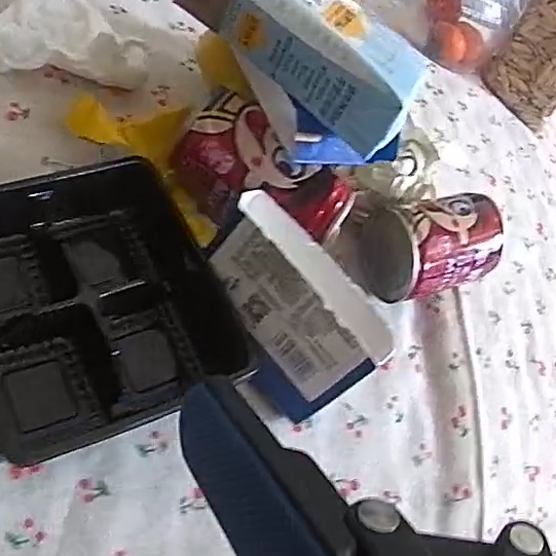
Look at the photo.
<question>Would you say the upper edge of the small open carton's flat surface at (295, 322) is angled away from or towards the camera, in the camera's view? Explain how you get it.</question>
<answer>Normal (right, down, forward): (-0.40, 0.39, -0.83)
Result: towards the camera</answer>
